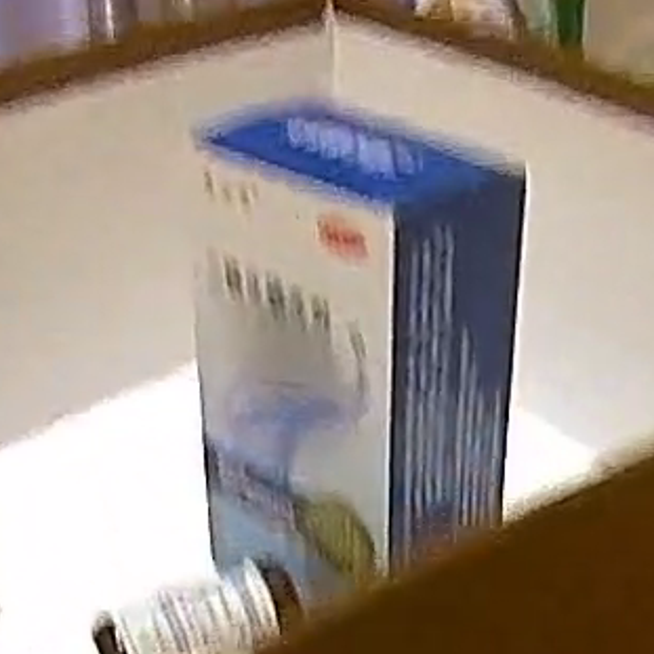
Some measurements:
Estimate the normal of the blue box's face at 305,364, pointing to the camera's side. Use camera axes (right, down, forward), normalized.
x=-0.71, y=0.32, z=-0.62
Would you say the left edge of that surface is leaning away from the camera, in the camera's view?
Yes.
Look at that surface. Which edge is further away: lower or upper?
Lower.
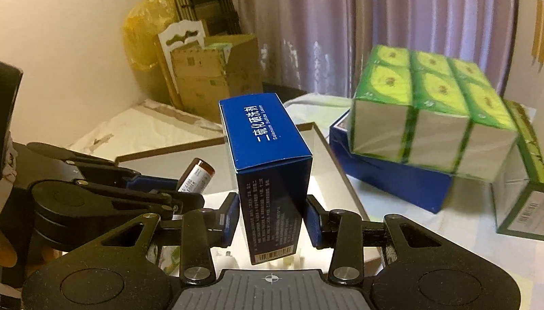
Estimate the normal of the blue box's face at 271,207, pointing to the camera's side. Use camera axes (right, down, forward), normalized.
x=0.27, y=0.62, z=-0.74
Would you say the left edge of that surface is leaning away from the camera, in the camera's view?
No.
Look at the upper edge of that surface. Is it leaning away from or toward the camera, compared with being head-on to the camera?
Toward.
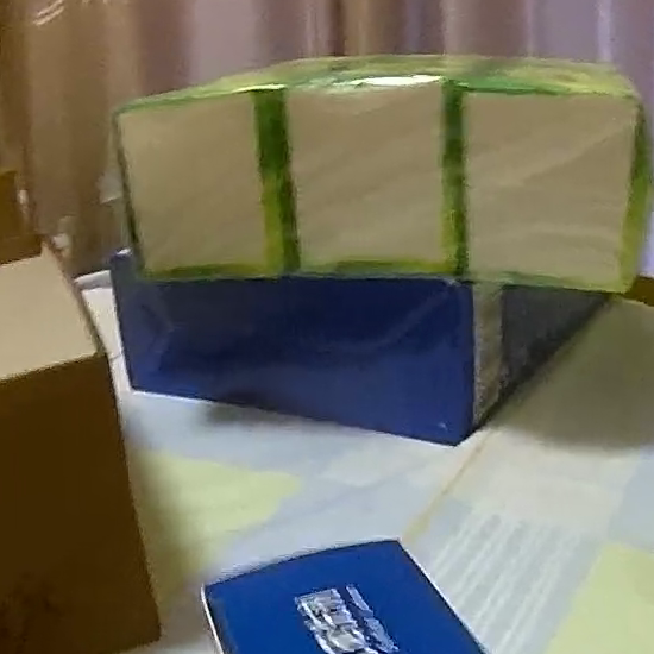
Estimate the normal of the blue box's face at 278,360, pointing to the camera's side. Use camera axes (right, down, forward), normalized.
x=-0.49, y=0.40, z=-0.77
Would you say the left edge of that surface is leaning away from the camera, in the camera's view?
Yes.
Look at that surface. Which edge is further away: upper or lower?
Lower.
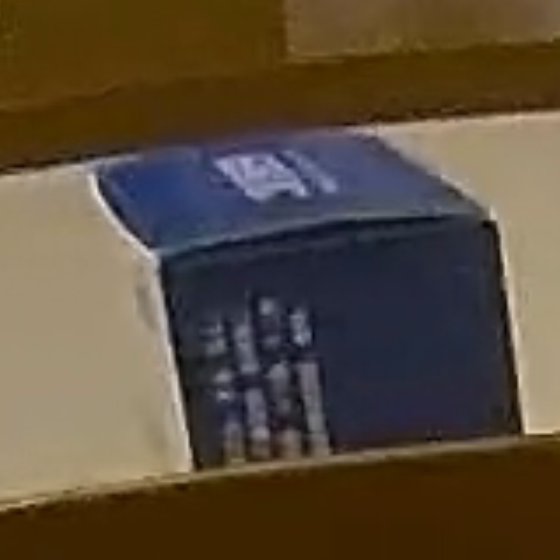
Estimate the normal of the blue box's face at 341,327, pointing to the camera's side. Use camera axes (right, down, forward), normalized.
x=0.13, y=0.14, z=-0.98
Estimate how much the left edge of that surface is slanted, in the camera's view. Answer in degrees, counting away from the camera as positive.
-9
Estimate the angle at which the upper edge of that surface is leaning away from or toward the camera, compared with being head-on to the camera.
9° toward.
